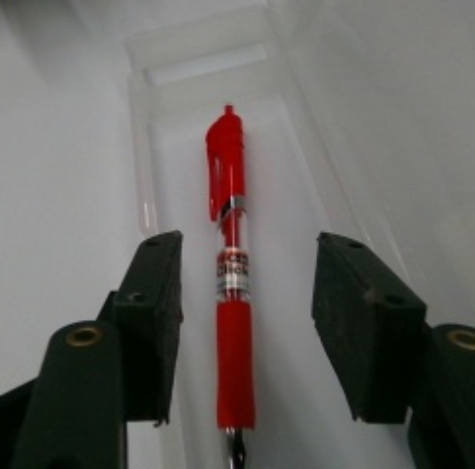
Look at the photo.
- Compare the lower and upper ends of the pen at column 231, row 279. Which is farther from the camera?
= upper
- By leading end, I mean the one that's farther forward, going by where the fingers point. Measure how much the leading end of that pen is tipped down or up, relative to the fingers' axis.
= up by 42°
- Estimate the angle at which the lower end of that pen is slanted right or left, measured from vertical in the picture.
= right by 2°
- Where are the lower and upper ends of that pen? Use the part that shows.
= column 239, row 468 and column 223, row 106
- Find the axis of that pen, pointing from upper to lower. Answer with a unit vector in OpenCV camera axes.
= x=0.05, y=0.86, z=-0.50
